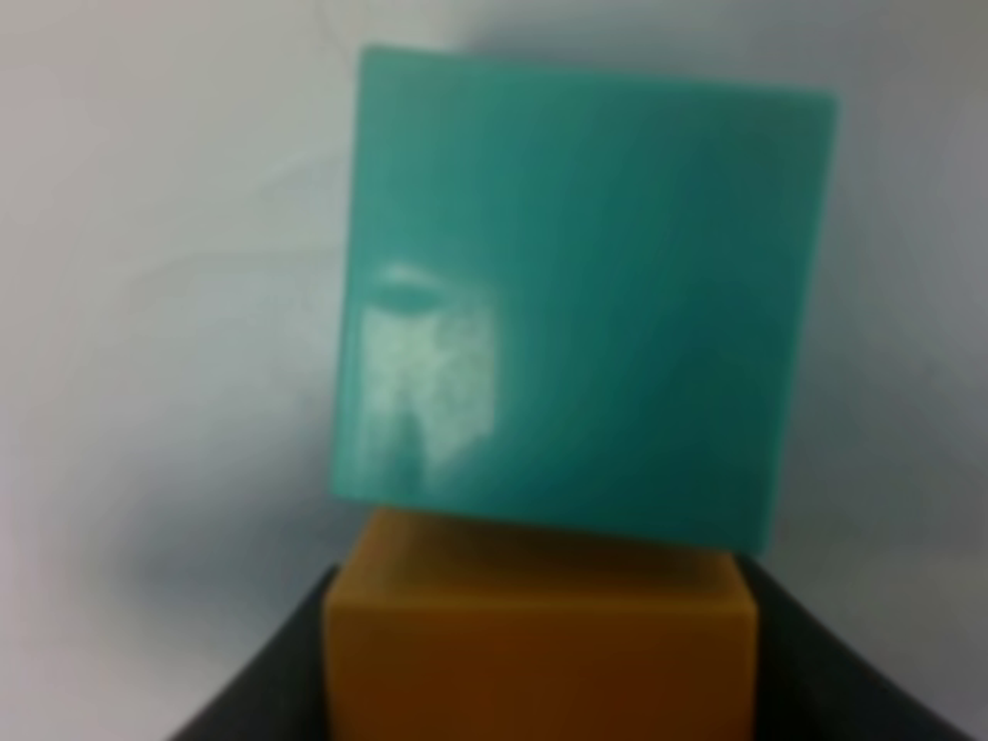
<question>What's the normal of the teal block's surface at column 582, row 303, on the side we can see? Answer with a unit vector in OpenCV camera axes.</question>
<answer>x=-0.07, y=0.16, z=-0.99</answer>
